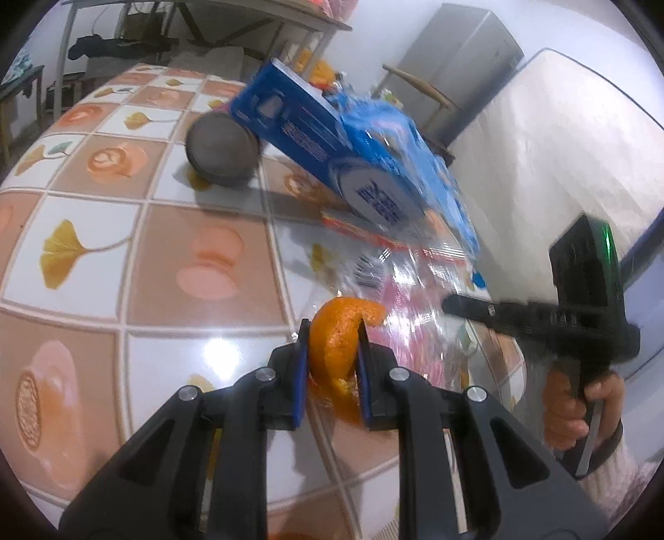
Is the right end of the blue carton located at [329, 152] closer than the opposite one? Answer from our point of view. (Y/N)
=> N
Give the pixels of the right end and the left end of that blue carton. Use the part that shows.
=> [406, 230] and [248, 83]
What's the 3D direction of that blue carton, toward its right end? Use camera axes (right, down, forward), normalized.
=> x=0.64, y=0.36, z=0.68
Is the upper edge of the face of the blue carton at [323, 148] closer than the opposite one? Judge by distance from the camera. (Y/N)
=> Y
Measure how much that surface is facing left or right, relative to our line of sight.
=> Right by 8 deg.
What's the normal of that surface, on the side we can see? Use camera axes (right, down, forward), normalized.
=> x=0.16, y=0.80, z=-0.58
